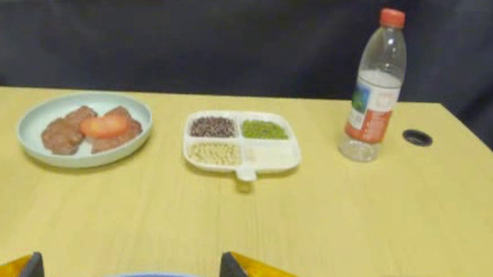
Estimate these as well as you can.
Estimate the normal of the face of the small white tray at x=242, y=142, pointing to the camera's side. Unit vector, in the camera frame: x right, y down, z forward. (0.10, -0.83, -0.55)
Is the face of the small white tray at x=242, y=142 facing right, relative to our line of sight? yes
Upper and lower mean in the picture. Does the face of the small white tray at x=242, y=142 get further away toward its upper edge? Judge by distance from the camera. yes
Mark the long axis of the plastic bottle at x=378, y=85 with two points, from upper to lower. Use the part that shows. x=395, y=9 and x=352, y=160
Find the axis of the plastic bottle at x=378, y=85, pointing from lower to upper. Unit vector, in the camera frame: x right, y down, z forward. (0.18, -0.88, -0.43)
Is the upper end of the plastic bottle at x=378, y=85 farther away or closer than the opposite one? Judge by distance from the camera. closer
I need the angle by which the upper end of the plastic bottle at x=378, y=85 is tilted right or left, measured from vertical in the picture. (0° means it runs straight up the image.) 16° right
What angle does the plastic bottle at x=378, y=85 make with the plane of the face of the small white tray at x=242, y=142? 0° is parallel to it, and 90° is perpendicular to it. 81°
